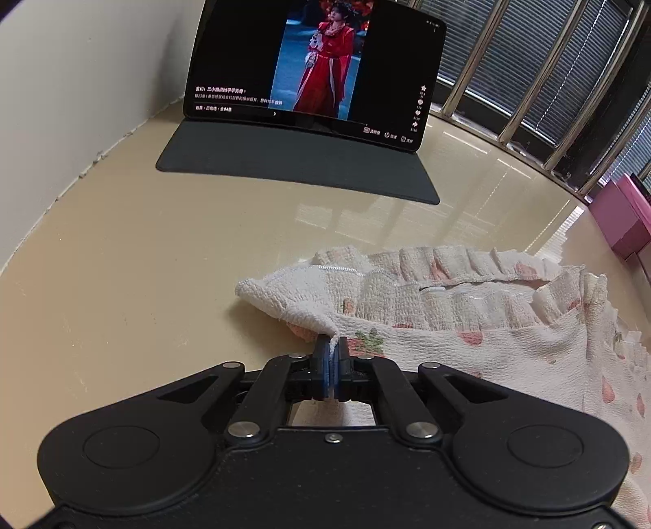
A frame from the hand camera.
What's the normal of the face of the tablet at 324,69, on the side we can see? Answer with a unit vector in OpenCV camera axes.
x=0.15, y=0.51, z=-0.85
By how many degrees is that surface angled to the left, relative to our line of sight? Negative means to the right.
-8
